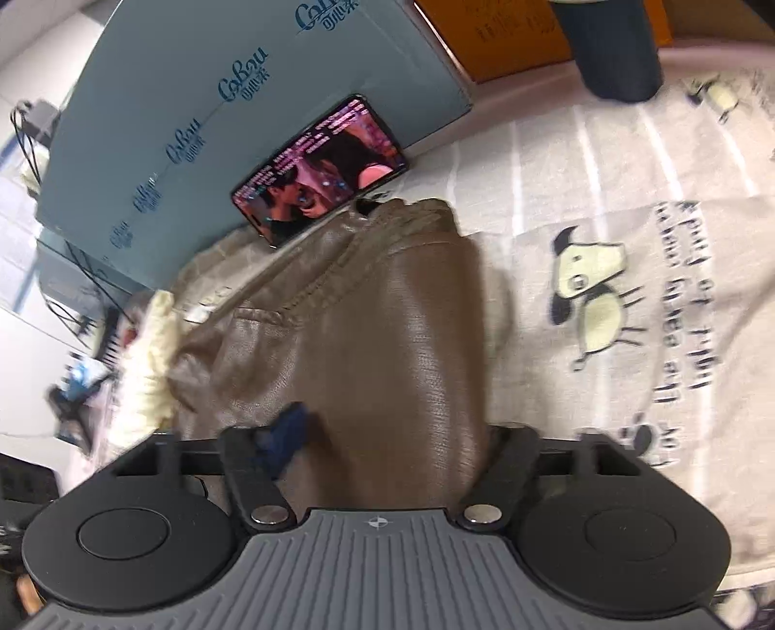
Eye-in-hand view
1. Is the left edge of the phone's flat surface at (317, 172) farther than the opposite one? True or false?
True.
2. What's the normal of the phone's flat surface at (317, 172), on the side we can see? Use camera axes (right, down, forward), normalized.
x=-0.19, y=0.60, z=-0.78
